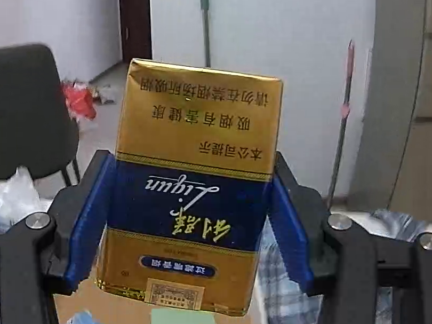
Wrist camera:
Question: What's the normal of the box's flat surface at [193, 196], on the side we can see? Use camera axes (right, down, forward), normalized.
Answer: x=0.00, y=0.06, z=-1.00

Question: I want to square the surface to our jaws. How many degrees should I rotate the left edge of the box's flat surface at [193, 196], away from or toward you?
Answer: Turn it 6° toward me

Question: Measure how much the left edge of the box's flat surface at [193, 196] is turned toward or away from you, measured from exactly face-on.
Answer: 4° away

